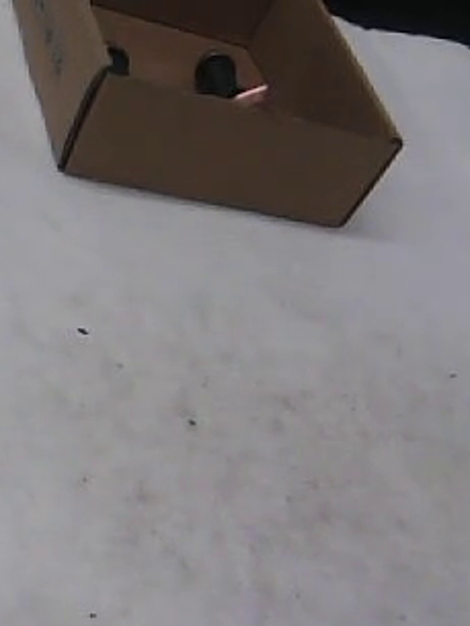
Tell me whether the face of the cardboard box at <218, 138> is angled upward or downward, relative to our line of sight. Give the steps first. Normal (right, down, forward): [0.25, 0.74, -0.63]
Result: Down
